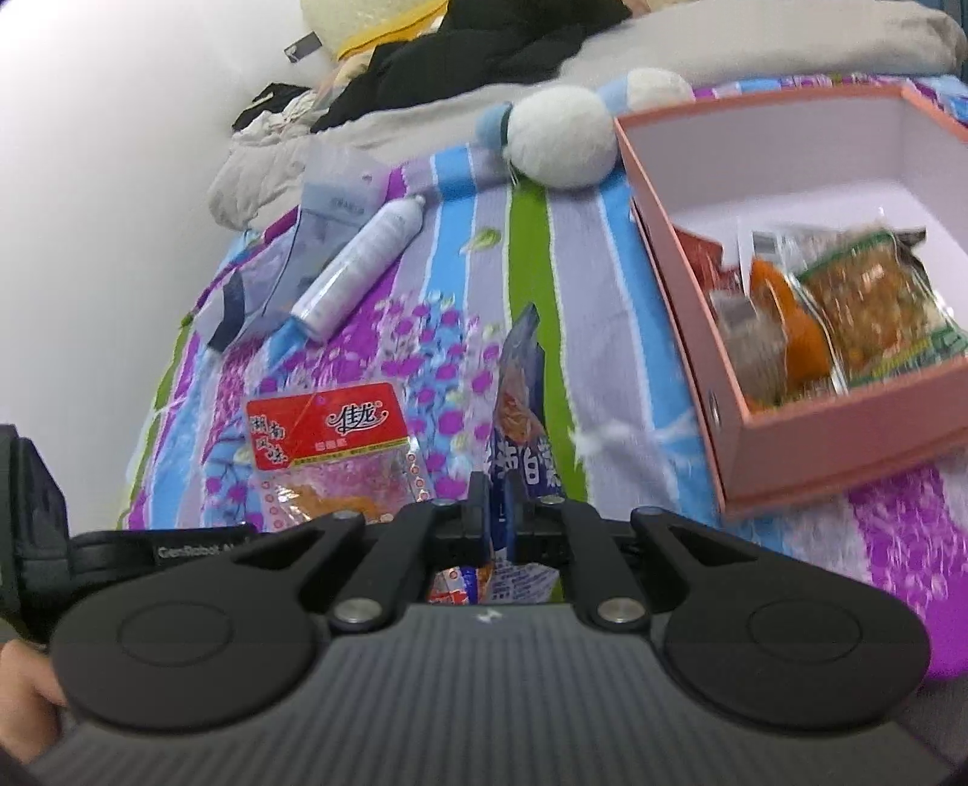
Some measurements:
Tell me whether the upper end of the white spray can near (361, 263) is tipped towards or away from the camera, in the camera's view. away
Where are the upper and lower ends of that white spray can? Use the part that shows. (422, 197) and (304, 332)
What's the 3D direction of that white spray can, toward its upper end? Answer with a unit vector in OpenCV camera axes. (0.51, -0.80, 0.32)
